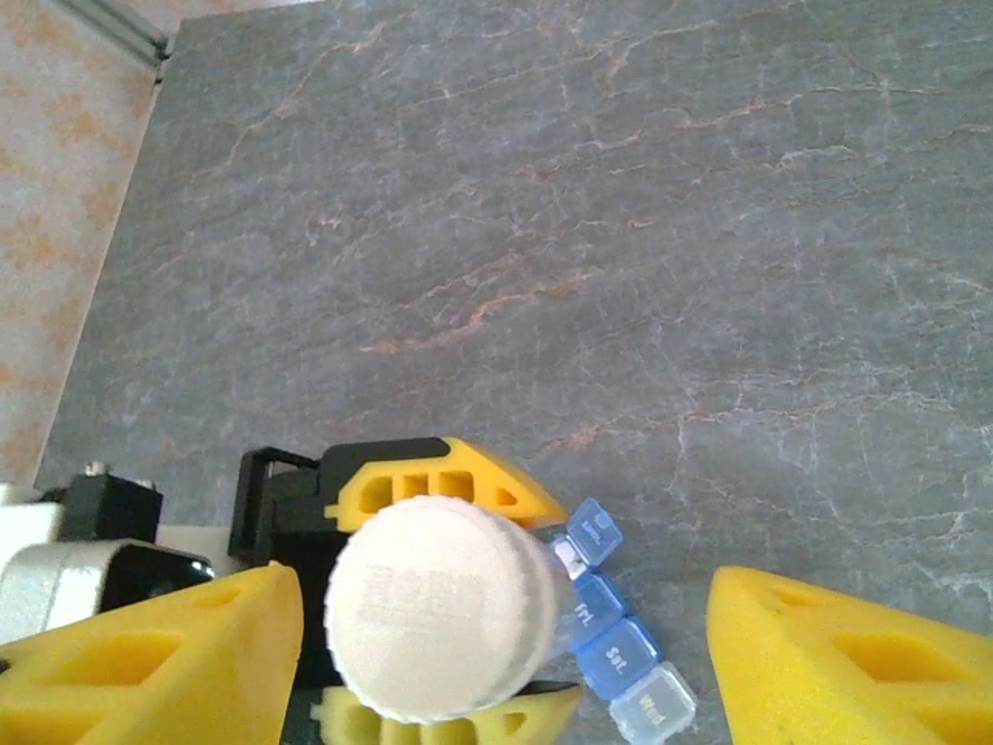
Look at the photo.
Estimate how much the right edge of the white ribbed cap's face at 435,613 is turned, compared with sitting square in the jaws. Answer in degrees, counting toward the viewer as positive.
9
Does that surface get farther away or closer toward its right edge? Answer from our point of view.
Closer.
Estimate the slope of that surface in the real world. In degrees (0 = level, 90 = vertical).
16°.
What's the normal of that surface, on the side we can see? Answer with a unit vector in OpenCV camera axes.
(-0.17, -0.32, -0.93)
